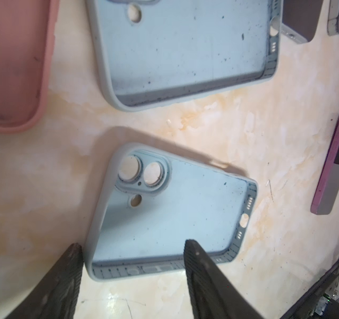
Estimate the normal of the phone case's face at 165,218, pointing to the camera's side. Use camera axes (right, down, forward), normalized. [0.63, 0.21, -0.75]
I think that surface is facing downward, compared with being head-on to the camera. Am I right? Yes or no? Yes
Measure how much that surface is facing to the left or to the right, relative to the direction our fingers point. 28 deg right
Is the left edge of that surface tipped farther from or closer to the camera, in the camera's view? Closer
